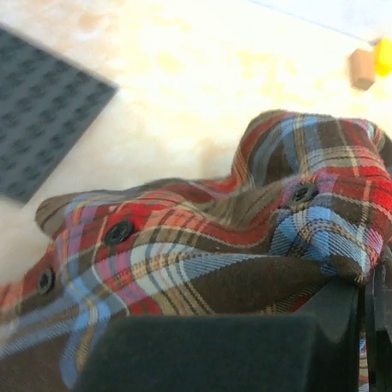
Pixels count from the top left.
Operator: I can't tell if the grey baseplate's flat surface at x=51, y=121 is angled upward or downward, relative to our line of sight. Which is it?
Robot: up
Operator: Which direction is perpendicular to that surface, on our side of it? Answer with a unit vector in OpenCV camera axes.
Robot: [0.18, -0.31, -0.94]
